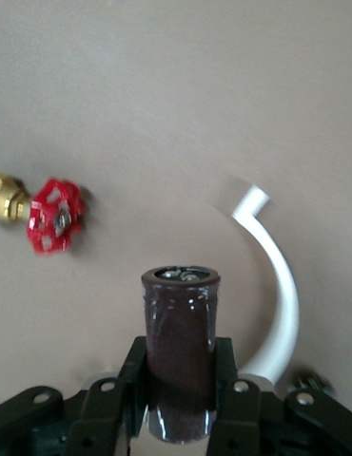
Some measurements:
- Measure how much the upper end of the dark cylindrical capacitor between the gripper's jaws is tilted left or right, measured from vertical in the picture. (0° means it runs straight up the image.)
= left by 1°
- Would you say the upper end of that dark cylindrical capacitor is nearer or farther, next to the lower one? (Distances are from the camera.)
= nearer
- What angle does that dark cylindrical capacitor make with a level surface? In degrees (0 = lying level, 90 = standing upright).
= 1°
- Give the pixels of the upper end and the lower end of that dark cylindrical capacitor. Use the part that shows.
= [178, 266] and [180, 441]
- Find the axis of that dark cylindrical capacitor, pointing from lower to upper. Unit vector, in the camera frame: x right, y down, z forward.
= (-0.01, -1.00, -0.10)
